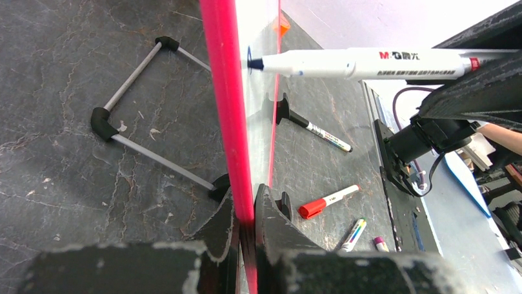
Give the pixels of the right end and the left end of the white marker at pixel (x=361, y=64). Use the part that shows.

(x=514, y=62) and (x=247, y=65)

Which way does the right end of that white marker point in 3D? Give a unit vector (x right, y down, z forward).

x=0.98, y=-0.06, z=0.18

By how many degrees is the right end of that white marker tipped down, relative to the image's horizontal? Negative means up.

-1

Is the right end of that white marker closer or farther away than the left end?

Farther away

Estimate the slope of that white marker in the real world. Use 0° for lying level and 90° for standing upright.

32 deg

